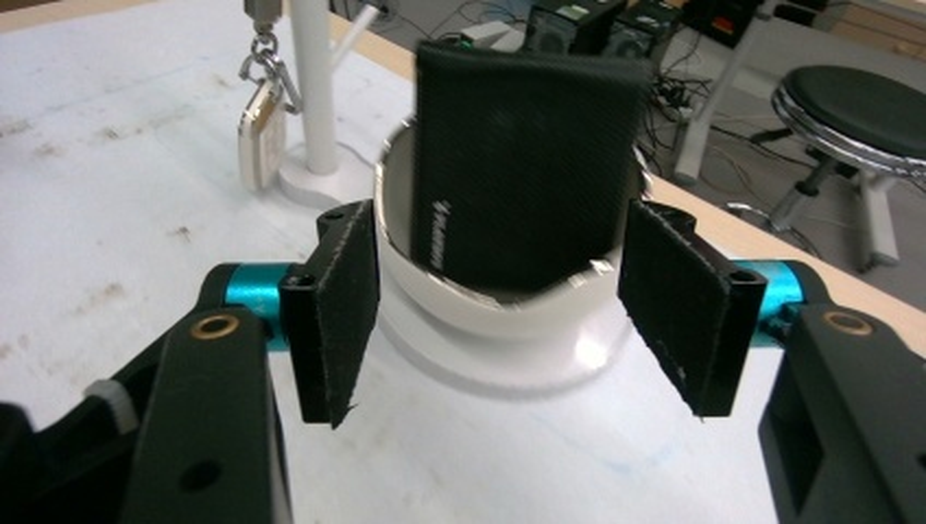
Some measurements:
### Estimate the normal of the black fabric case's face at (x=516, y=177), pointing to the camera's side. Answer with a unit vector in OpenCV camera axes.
[-0.12, 0.40, -0.91]

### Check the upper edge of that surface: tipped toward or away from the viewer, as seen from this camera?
Toward.

